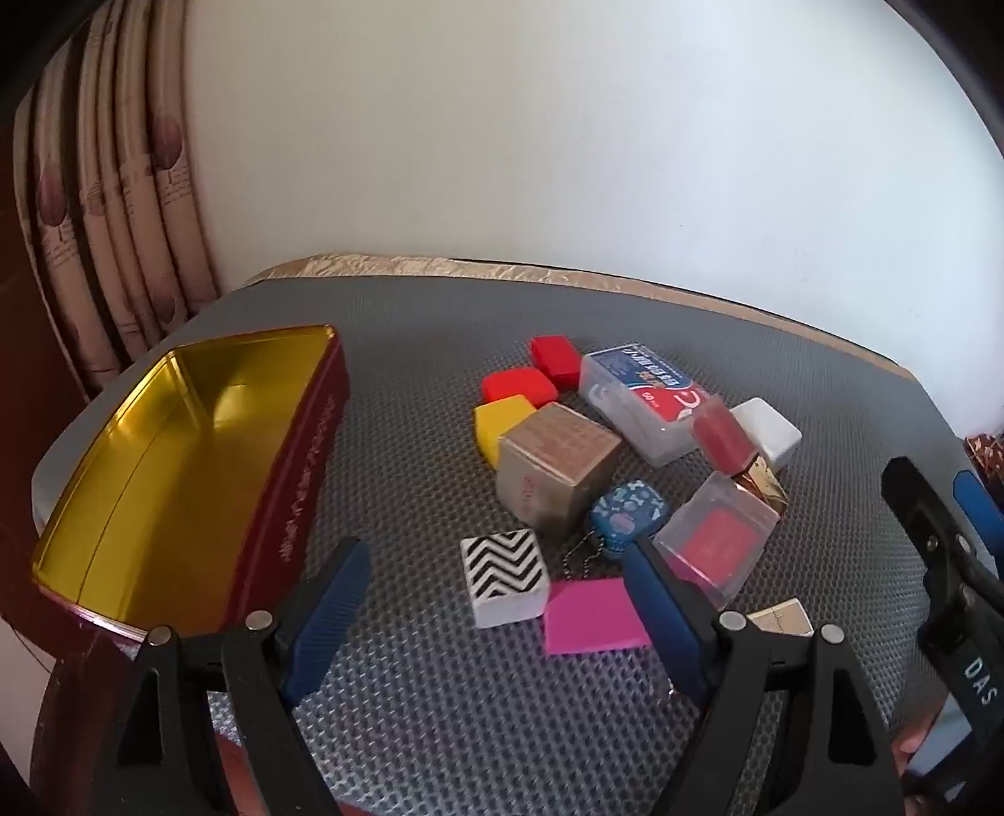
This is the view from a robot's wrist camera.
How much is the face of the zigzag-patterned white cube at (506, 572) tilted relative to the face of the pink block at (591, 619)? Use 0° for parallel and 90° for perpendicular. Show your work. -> Normal (right, down, forward): (-0.10, -0.84, -0.53)
Other normal: (-0.09, -0.76, -0.65)
Result: 8°
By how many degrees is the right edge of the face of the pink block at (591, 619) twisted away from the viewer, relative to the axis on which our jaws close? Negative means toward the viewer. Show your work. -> Normal (right, down, forward): (-0.09, -0.76, -0.65)
Line between the fingertips: (1.00, 0.01, 0.03)
Result: -7
